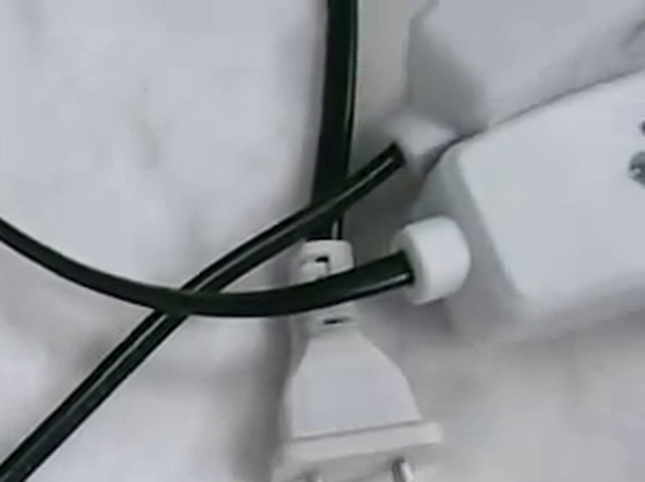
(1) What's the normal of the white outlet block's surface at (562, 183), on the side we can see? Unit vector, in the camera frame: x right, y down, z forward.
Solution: x=0.04, y=-0.23, z=-0.97
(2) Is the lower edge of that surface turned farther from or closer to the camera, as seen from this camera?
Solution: Closer to the camera.
